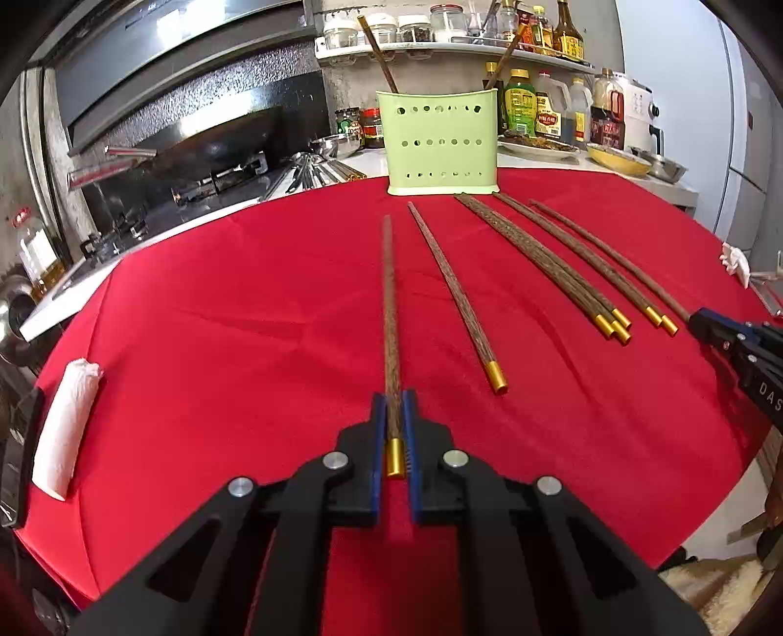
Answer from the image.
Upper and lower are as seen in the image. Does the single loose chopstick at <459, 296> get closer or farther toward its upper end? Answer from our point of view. Farther.
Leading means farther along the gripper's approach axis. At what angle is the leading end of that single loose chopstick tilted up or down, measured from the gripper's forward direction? Up by 27 degrees.
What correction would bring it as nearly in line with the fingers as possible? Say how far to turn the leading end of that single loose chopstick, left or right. Turn it right by 7 degrees.
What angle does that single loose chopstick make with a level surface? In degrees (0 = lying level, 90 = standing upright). 1 degree.
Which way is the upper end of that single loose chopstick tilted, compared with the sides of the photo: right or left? Left.
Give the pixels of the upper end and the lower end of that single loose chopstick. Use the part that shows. <410, 201> and <502, 394>
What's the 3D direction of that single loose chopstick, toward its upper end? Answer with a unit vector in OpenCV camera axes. [-0.12, -0.64, 0.76]
